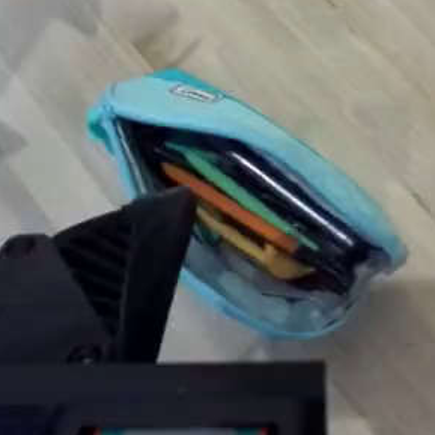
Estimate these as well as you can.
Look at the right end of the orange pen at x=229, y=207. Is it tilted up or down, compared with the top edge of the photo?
down
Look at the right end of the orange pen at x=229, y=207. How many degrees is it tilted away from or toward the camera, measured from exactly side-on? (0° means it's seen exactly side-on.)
16° toward
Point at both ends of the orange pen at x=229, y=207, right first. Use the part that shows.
x=295, y=250 and x=161, y=163
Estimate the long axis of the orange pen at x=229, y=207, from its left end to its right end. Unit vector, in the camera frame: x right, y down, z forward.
[0.80, 0.54, -0.28]
